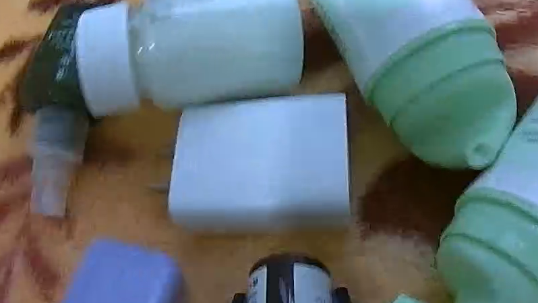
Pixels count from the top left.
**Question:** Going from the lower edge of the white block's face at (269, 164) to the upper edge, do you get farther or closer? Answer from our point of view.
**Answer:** Farther

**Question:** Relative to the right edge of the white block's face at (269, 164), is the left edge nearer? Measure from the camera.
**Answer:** No

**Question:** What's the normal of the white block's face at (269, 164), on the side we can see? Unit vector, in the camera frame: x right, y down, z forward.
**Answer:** [-0.21, -0.40, -0.89]

